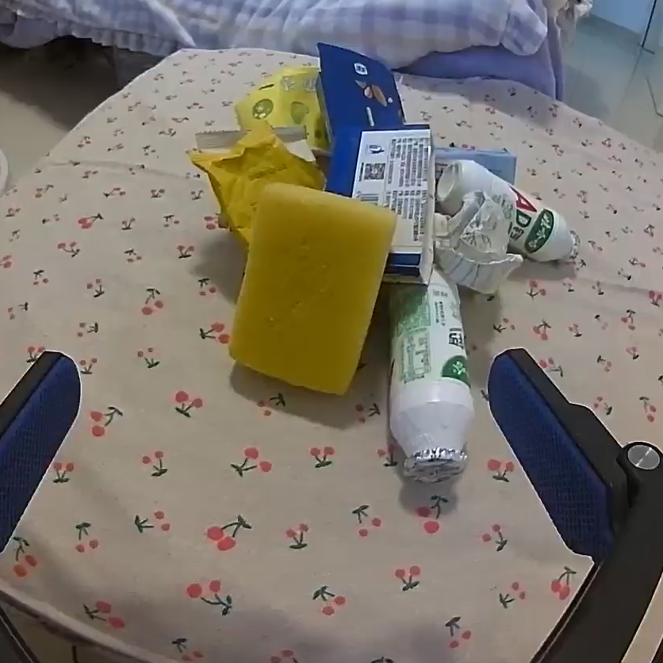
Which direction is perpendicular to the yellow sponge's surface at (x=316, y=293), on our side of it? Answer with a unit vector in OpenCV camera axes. x=-0.17, y=0.22, z=-0.96
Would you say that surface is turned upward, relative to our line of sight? no
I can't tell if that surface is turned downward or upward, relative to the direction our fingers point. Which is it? up
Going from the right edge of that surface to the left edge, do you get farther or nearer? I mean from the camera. farther
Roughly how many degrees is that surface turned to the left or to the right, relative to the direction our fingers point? 15° left
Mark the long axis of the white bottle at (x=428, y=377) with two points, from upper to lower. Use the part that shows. (x=421, y=271) and (x=431, y=482)
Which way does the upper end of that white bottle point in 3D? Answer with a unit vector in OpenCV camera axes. x=0.07, y=-0.80, z=0.59
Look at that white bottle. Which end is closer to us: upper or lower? lower
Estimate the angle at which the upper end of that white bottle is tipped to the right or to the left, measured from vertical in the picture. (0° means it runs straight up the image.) 3° left
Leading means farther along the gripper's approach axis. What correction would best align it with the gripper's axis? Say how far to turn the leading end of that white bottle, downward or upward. turn it 26° down
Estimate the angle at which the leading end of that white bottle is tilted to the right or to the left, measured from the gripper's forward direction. 8° right
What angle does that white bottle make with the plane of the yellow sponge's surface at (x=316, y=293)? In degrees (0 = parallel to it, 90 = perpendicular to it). 49°
